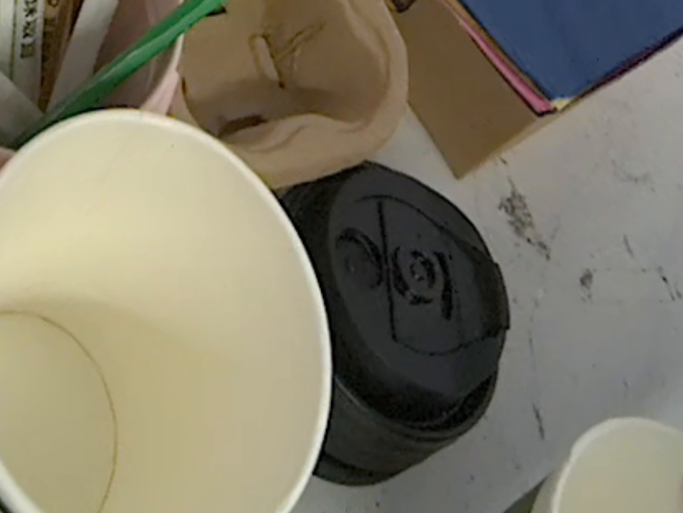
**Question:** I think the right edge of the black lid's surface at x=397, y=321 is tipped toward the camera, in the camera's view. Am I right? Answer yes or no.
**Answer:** No.

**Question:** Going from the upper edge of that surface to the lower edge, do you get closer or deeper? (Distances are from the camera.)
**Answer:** Closer.

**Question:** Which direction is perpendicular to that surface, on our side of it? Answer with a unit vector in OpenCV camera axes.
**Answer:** (0.57, -0.37, -0.74)

